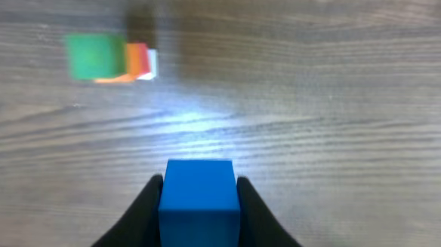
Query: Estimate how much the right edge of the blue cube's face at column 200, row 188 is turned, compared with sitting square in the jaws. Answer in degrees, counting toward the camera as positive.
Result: 1
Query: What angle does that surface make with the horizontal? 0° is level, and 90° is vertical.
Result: 74 degrees
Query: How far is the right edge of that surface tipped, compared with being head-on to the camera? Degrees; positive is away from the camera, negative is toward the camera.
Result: 1
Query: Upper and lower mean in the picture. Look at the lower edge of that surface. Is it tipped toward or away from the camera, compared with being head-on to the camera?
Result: toward
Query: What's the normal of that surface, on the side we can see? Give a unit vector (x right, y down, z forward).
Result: [0.05, -0.84, -0.54]
